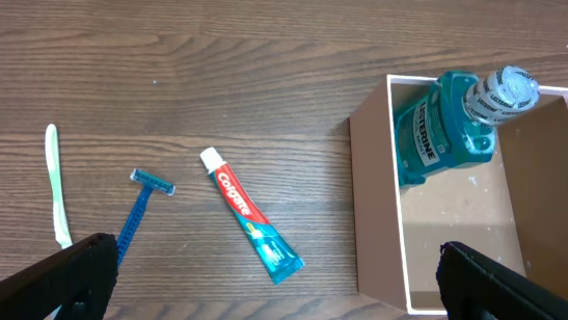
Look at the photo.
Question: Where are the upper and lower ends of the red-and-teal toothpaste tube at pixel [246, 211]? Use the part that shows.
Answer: [205, 149] and [290, 276]

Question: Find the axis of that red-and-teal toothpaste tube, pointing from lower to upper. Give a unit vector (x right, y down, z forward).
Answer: x=-0.56, y=-0.83, z=0.01

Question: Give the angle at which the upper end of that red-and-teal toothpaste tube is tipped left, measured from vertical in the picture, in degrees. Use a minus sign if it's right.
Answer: 34

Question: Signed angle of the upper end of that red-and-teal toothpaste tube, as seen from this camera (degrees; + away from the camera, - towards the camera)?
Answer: -3

